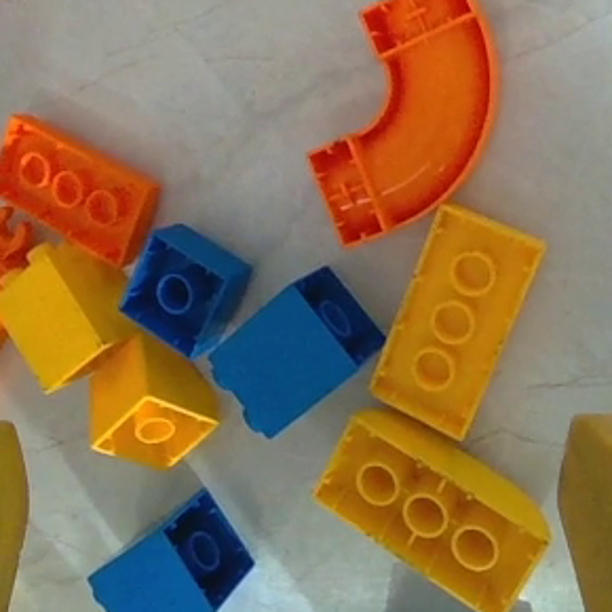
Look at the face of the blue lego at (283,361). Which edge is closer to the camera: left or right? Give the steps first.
Normal (right, down, forward): x=-0.35, y=0.23, z=-0.91
Result: Right.

